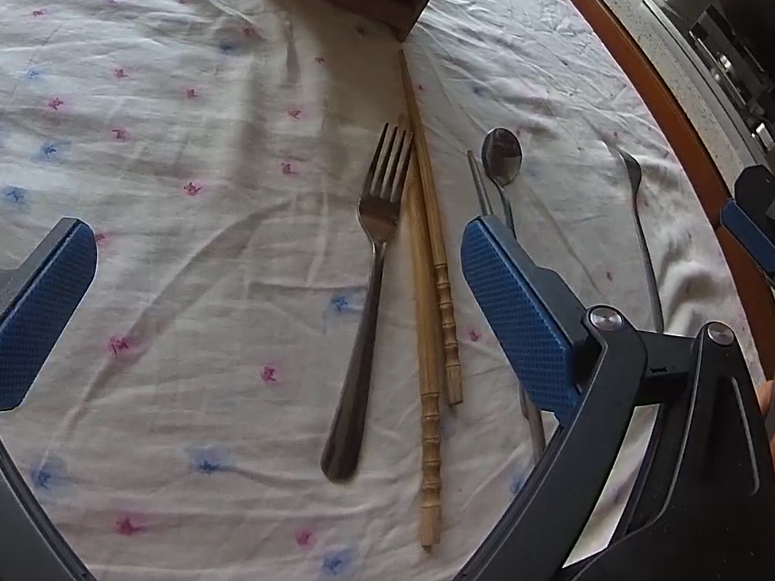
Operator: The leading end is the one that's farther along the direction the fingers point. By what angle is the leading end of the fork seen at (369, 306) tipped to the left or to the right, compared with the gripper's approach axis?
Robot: 15 degrees right
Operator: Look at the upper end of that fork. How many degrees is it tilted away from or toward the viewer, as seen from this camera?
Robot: 28 degrees away
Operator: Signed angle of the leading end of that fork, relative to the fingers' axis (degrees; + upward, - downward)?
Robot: 26
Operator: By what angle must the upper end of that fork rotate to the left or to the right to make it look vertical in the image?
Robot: Turn it 8 degrees left
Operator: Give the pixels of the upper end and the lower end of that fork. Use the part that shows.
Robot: (389, 124) and (336, 482)
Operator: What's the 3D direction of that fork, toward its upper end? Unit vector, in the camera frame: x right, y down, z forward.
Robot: x=0.08, y=-0.90, z=0.44
